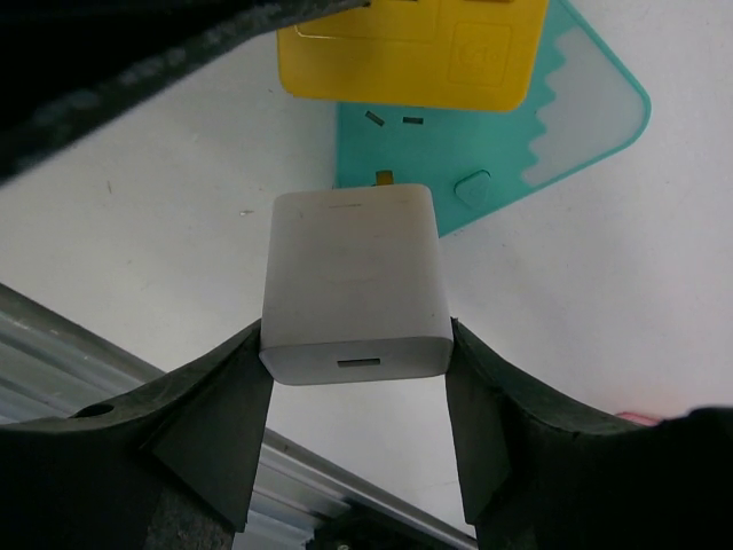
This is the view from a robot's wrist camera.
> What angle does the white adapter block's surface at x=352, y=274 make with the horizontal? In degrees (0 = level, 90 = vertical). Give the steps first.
Normal (right, down, forward): [-0.08, -0.52, -0.85]
Up: [0.16, 0.57, -0.81]
Result: 68°.
